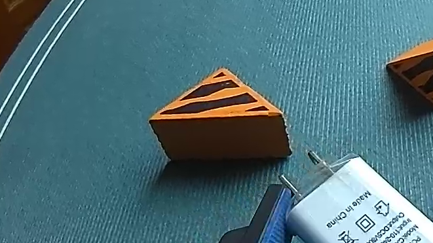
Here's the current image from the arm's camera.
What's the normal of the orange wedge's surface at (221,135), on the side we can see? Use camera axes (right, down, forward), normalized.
x=-0.18, y=0.75, z=-0.63
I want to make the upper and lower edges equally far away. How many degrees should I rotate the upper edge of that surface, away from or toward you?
turn it away from me by 52 deg
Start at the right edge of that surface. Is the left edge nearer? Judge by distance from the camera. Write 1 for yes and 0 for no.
0
